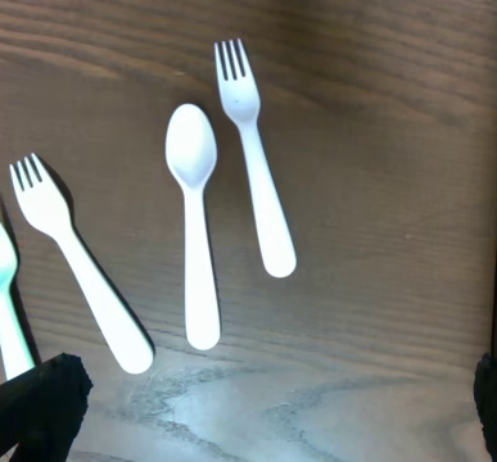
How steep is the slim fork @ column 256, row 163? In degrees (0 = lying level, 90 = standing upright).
1°
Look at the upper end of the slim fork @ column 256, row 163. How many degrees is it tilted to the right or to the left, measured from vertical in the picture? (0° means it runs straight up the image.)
14° to the left
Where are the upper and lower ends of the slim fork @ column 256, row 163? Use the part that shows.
column 226, row 40 and column 284, row 276
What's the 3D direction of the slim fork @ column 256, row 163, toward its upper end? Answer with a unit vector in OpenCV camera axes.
[-0.24, -0.97, -0.01]
